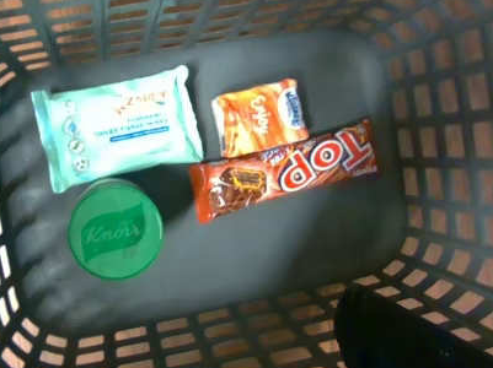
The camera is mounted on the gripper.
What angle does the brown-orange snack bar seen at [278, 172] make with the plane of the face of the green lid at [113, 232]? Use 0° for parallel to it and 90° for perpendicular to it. 0°
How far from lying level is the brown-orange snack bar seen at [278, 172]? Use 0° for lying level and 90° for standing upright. 1°
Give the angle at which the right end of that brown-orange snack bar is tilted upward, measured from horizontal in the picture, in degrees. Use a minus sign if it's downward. 16
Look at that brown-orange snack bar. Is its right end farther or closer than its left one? Farther
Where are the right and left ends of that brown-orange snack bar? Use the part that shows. [376, 145] and [192, 196]
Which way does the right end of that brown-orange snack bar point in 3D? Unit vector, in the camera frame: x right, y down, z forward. x=0.91, y=-0.27, z=0.31
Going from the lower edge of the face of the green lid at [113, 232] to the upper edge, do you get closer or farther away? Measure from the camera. Closer
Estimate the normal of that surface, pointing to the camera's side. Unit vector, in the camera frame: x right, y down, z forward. x=0.34, y=0.08, z=-0.94
